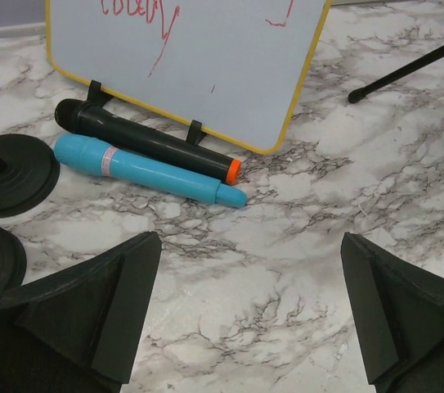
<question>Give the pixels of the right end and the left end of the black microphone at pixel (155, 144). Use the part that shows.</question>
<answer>(238, 174) and (55, 108)</answer>
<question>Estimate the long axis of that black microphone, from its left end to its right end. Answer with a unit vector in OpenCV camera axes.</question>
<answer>x=0.93, y=0.34, z=-0.11</answer>
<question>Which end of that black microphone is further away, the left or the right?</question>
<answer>The left end</answer>
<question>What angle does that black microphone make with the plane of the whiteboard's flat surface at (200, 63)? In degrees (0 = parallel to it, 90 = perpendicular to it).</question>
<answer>7°</answer>
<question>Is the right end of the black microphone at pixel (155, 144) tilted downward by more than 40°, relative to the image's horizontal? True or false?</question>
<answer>False</answer>
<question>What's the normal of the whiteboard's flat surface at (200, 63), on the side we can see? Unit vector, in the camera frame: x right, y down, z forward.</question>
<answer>x=-0.38, y=0.39, z=-0.84</answer>
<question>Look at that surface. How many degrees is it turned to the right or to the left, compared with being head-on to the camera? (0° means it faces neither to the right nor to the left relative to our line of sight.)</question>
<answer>To the left by 26°</answer>
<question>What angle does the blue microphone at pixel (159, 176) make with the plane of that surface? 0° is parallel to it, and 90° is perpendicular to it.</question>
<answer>10°</answer>
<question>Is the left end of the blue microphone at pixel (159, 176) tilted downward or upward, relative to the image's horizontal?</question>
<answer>Upward</answer>
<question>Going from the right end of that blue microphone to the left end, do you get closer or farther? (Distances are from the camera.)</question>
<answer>Farther</answer>
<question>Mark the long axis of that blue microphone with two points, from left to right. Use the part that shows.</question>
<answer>(55, 145) and (246, 202)</answer>
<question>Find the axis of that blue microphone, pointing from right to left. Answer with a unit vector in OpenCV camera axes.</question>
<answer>x=-0.96, y=-0.29, z=0.08</answer>
